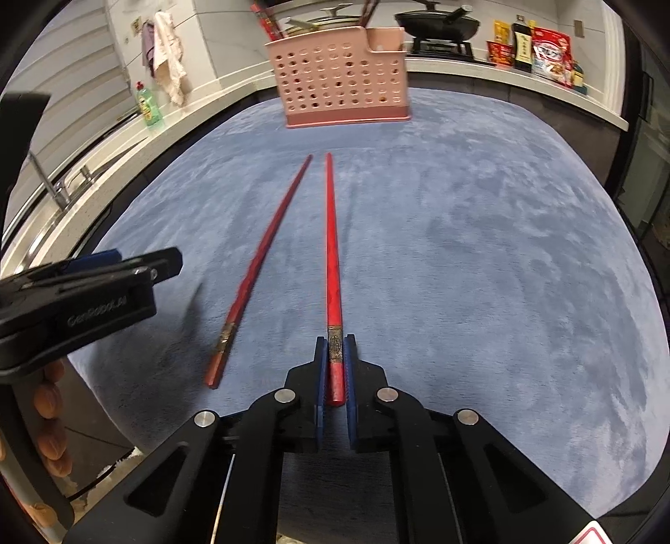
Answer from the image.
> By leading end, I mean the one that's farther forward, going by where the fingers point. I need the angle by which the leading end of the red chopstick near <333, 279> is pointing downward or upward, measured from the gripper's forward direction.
Up by 37 degrees.
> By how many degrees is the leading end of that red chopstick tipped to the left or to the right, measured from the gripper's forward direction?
Left by 2 degrees.
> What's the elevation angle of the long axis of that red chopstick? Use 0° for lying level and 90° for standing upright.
2 degrees.
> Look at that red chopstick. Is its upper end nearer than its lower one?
Nope.
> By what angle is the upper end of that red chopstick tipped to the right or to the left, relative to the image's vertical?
Left by 2 degrees.
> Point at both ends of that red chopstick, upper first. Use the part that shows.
<329, 152> and <337, 406>
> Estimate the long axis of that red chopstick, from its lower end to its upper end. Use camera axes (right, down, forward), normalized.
[-0.03, -0.76, 0.65]
